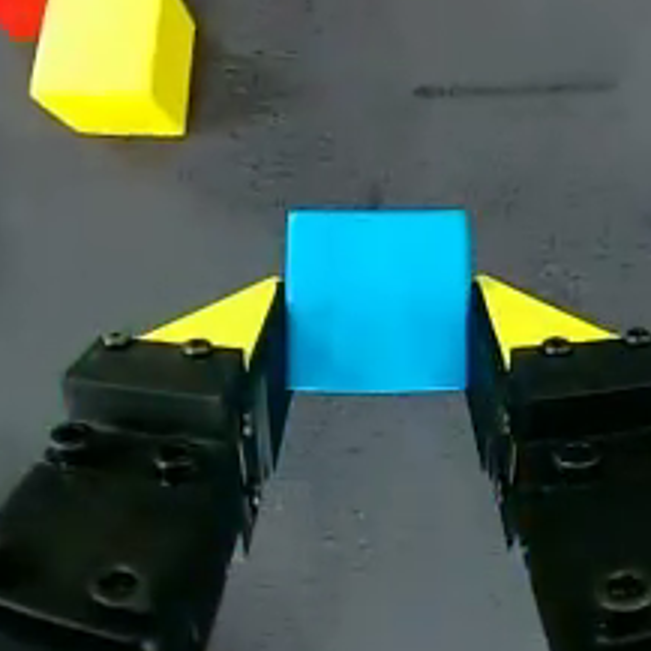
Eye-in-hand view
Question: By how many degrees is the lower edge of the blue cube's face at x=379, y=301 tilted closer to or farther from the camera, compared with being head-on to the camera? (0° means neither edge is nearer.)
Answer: closer to the camera by 2 degrees

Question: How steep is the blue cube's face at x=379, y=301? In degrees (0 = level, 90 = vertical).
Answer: 3 degrees

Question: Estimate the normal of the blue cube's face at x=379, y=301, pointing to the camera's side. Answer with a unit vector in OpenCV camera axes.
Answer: [-0.06, 0.00, -1.00]

